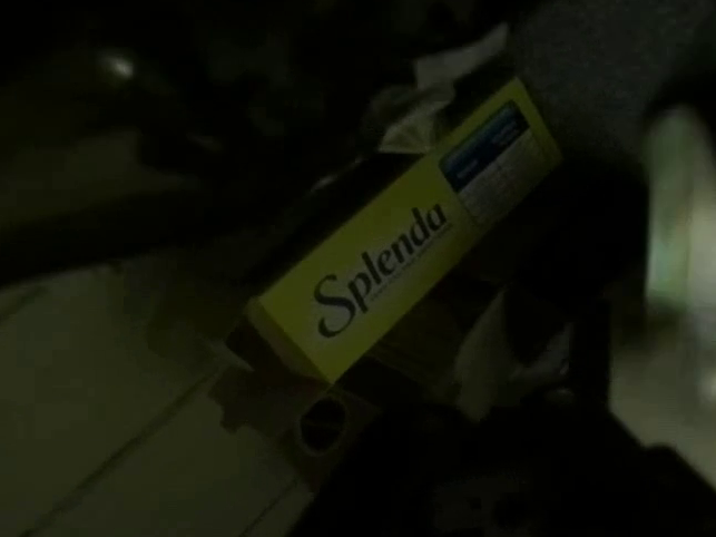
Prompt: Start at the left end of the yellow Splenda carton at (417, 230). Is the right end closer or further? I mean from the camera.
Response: further

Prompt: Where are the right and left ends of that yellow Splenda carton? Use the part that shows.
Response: (545, 110) and (281, 358)

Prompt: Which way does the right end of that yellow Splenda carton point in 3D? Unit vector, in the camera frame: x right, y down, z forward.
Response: [0.70, -0.68, 0.22]

